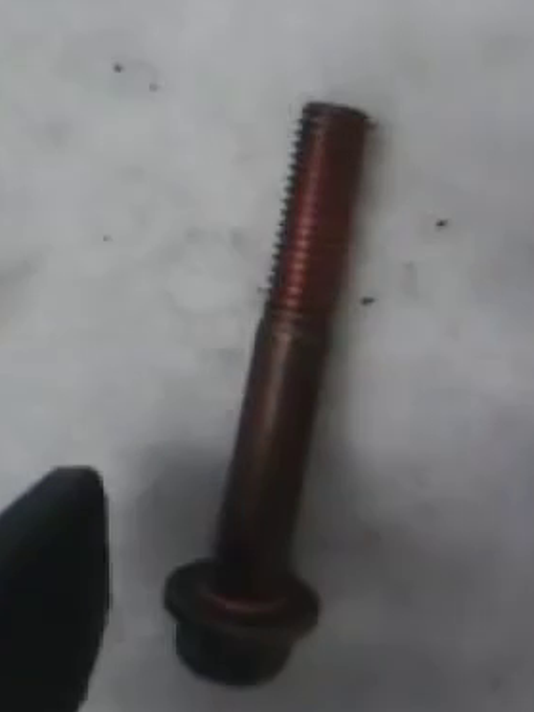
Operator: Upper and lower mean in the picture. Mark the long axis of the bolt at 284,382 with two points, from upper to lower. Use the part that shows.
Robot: 344,107 and 219,682
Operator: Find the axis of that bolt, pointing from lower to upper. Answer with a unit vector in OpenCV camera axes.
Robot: x=0.20, y=-0.96, z=-0.17
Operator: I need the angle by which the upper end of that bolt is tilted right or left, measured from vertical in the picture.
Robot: 12° right
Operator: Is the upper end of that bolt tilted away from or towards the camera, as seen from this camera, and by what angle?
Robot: 12° towards
